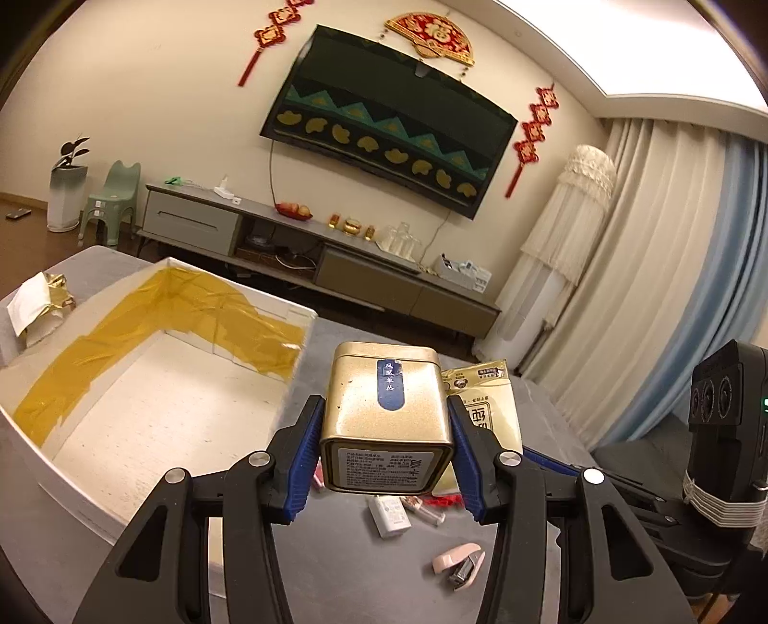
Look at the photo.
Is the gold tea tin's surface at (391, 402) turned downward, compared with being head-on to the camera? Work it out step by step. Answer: Normal (right, down, forward): (0.08, -0.81, -0.59)
Result: no
